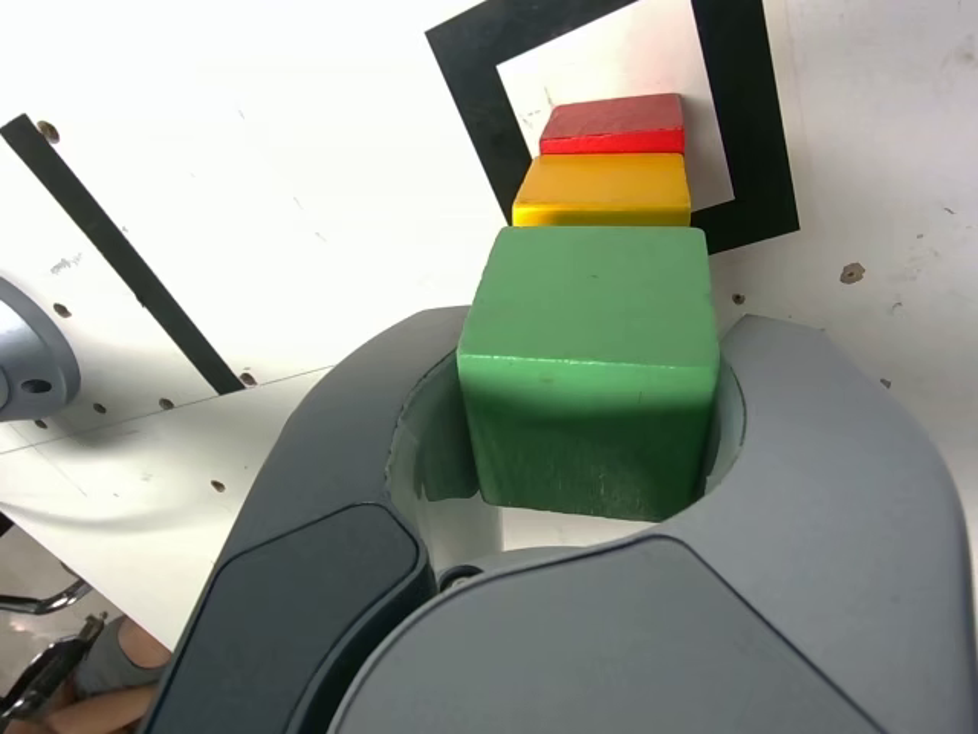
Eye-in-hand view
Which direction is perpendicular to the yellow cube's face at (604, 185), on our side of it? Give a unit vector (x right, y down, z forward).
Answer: [-0.10, -0.78, -0.62]
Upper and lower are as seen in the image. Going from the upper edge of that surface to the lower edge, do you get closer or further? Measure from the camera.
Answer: closer
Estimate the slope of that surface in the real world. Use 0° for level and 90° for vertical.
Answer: 88°
